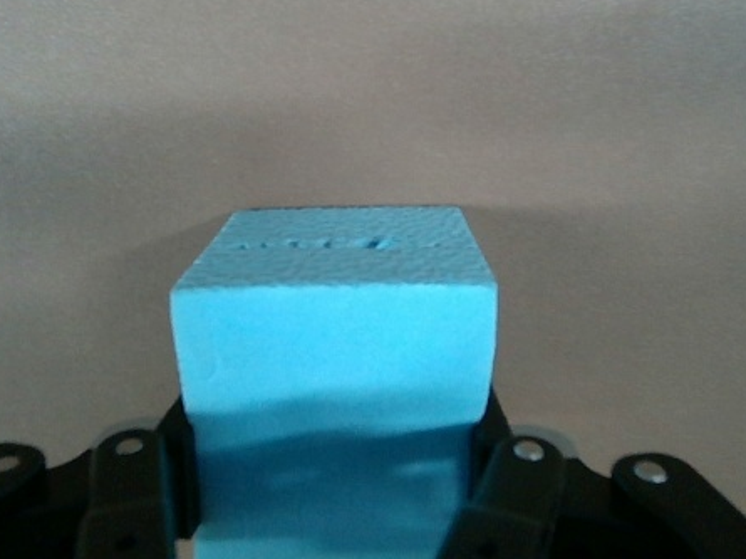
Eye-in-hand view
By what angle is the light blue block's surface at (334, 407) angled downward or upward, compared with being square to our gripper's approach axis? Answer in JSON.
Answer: {"direction": "down", "degrees": 8}
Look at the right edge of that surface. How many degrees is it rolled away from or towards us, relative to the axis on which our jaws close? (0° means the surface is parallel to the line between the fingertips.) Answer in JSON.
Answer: {"direction": "away", "degrees": 4}
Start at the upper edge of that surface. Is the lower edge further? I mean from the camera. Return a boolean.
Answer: true
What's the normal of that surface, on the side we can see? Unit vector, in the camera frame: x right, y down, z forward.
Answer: [0.05, 0.38, -0.92]
